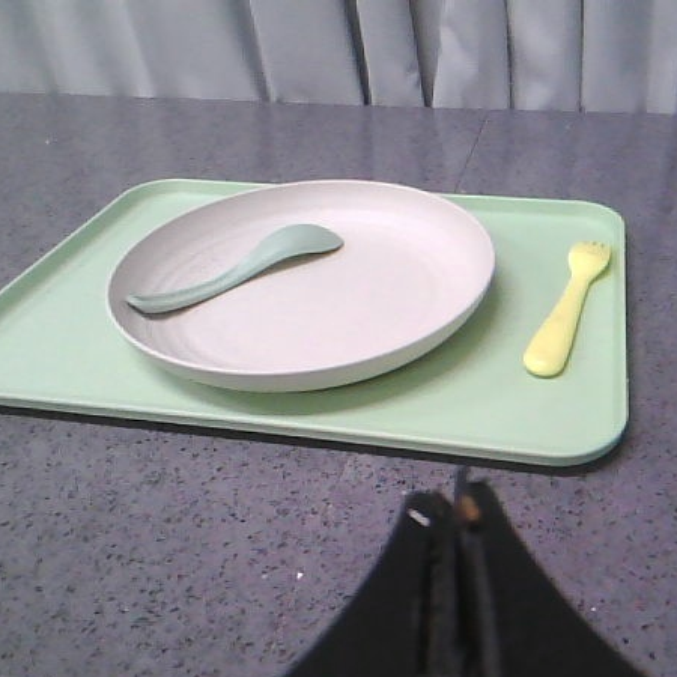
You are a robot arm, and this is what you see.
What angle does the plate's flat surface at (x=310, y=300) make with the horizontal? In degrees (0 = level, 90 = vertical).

3 degrees

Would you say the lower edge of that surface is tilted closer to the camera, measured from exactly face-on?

yes

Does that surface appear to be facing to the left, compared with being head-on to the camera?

yes

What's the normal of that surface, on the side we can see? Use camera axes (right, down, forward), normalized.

(-0.08, -0.78, -0.62)

